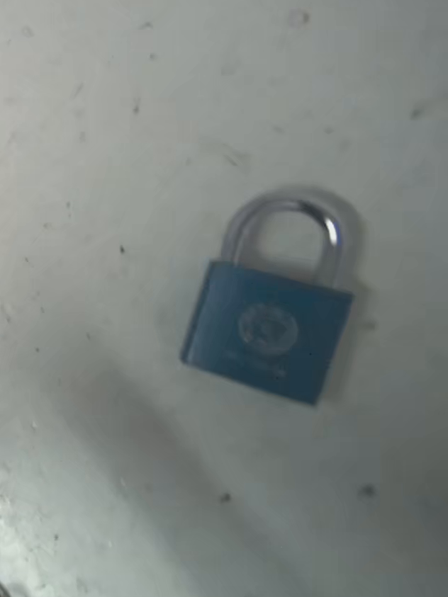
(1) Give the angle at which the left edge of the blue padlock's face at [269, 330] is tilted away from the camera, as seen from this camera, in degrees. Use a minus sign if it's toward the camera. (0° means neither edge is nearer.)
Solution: -8
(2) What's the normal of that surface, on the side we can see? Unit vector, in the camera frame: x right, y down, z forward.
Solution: (0.09, 0.00, -1.00)
